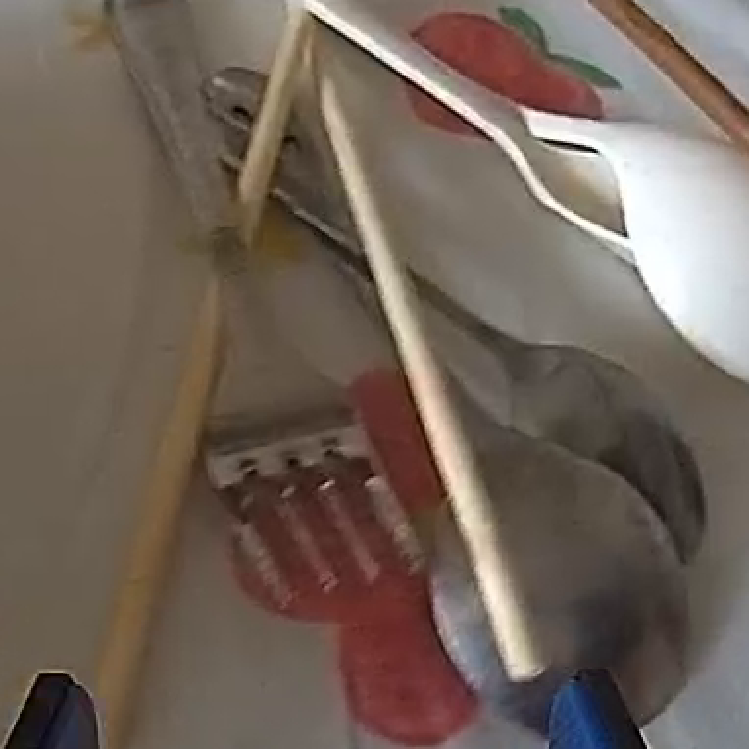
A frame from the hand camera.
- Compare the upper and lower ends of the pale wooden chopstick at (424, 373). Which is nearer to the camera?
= the lower end
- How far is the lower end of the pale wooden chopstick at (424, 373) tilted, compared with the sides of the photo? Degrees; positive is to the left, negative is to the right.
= -19
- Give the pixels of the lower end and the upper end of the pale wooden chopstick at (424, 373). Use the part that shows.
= (530, 681) and (312, 65)
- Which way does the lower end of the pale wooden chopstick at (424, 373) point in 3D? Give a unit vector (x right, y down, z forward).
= x=0.23, y=0.73, z=-0.65
